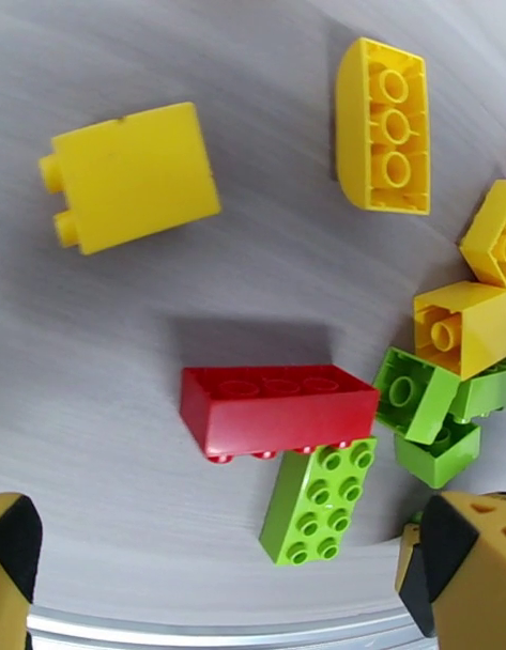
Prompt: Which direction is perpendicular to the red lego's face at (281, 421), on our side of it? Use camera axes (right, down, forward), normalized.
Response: (0.41, 0.20, -0.89)

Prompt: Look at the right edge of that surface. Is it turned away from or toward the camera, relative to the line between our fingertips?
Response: away

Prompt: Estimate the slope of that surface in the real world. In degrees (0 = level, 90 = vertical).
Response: 0°

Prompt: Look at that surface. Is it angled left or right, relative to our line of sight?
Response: right

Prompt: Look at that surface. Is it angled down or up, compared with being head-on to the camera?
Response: down

